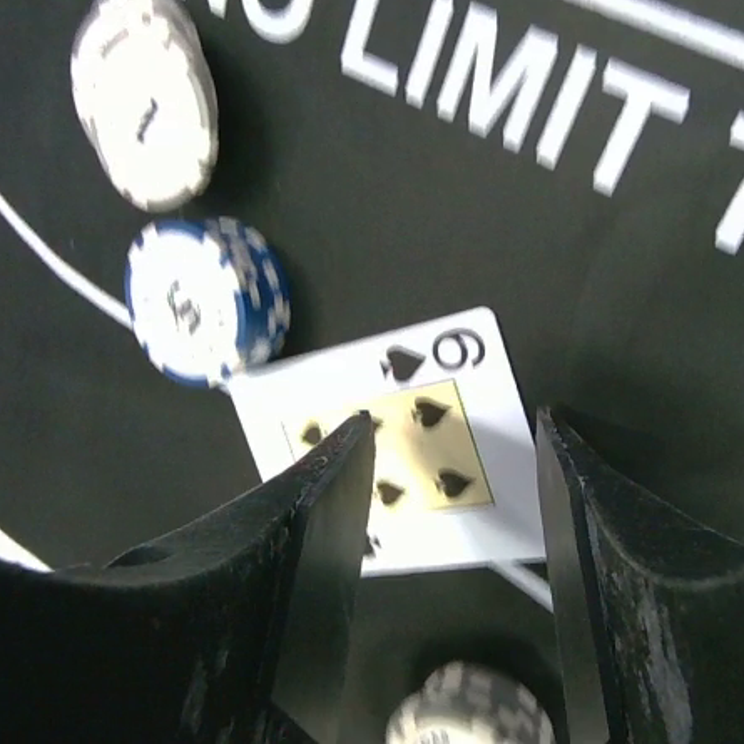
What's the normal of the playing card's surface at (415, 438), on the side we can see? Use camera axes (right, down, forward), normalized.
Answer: x=-0.53, y=0.27, z=-0.80
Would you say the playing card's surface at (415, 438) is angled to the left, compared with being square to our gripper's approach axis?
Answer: yes
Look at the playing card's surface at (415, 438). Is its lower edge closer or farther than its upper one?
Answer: farther
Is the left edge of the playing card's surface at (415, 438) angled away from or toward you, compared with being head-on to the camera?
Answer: away from me
